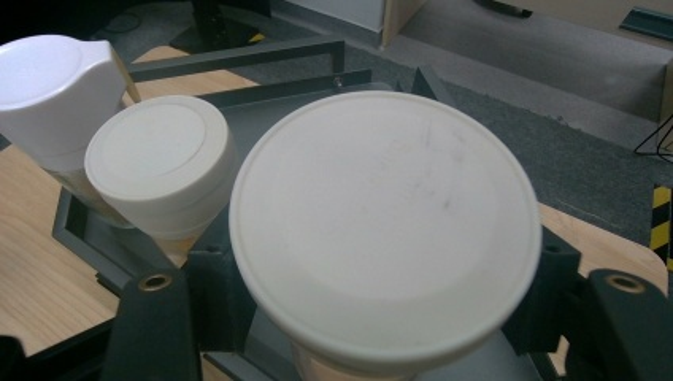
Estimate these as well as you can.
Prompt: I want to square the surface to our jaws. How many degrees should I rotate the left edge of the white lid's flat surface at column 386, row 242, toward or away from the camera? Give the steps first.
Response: Normal (right, down, forward): (-0.03, -0.54, -0.84)
Line between the fingertips: (1.00, 0.01, 0.01)
Result: turn it 2° toward the camera

